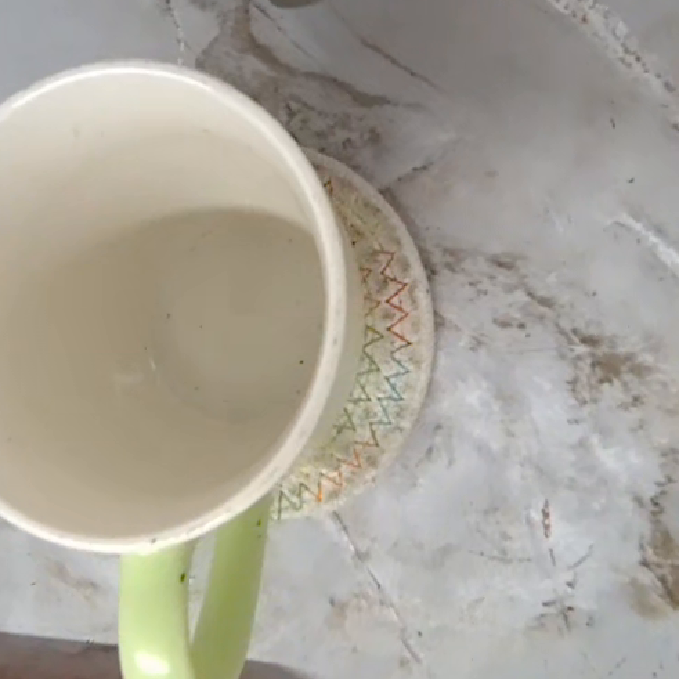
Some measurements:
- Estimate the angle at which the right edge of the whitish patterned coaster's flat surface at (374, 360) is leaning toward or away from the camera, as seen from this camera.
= Toward the camera by 6°.
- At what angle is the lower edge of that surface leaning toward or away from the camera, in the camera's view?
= Toward the camera by 1°.
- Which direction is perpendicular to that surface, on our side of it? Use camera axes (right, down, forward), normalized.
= (-0.15, -0.03, -0.99)
